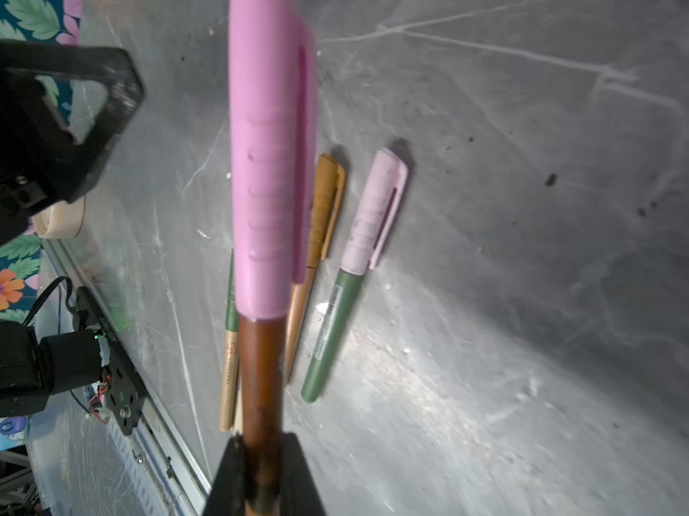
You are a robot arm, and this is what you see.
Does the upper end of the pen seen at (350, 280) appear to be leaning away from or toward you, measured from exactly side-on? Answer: toward
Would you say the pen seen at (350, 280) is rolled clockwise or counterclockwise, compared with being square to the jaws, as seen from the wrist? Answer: CW
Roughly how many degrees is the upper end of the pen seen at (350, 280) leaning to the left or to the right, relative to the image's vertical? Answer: 20° right
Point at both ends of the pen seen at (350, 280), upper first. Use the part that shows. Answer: (398, 151) and (305, 401)
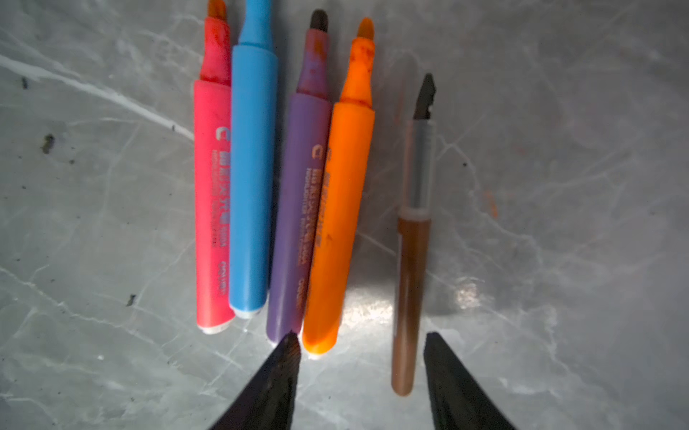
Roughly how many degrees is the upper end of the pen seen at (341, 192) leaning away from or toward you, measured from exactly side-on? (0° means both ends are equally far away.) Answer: 15° toward
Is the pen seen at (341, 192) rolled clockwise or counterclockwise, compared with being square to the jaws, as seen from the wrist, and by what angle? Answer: 10° CW
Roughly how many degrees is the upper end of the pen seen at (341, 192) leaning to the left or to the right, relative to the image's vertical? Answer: 8° right
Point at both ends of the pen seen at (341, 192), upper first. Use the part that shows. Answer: (367, 18) and (319, 355)
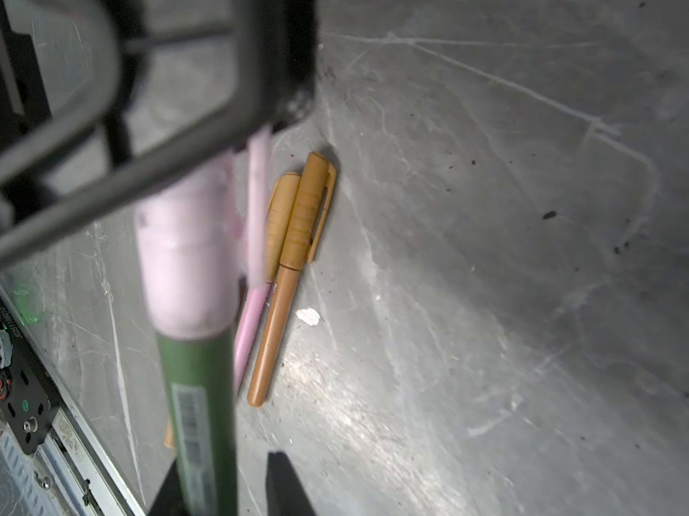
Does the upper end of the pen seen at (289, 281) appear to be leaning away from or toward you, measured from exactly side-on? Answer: toward
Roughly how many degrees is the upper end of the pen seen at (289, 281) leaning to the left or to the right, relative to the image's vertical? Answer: 17° right
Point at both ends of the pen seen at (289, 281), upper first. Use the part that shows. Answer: (326, 155) and (252, 405)
